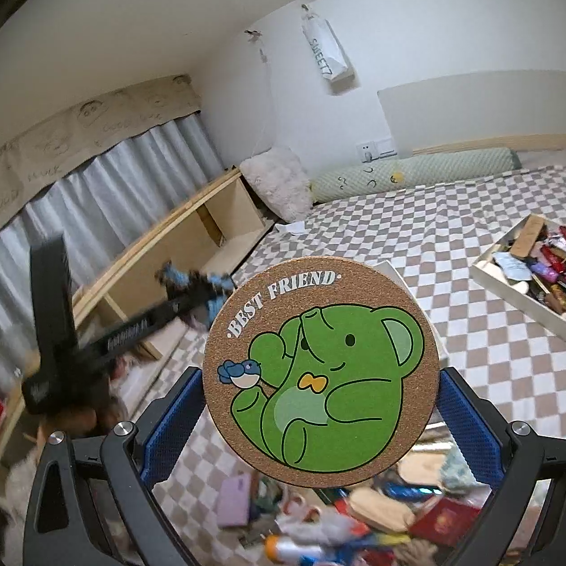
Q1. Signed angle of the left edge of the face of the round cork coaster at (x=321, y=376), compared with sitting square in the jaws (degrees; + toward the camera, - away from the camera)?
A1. -1

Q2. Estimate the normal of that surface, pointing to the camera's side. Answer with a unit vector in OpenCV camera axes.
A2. x=-0.14, y=-0.30, z=-0.94

